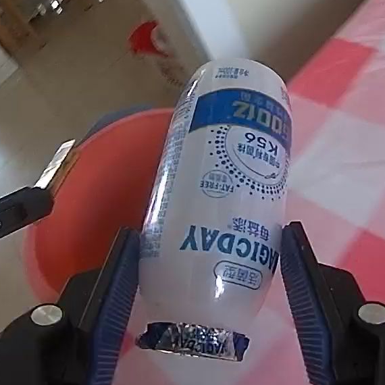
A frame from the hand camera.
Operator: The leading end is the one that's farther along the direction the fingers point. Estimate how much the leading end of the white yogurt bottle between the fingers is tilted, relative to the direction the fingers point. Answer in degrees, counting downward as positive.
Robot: -45
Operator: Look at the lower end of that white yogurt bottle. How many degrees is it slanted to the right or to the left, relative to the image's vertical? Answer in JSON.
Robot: {"direction": "left", "degrees": 11}
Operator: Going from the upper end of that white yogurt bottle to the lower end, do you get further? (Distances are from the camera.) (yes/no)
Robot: No
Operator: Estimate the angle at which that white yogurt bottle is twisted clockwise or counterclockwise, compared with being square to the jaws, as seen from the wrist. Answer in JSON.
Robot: {"direction": "CW", "degrees": 14}
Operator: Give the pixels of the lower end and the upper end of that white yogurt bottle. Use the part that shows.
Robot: 189,356 and 244,59
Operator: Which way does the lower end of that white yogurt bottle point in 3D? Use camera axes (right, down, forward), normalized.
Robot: x=-0.20, y=0.91, z=-0.36
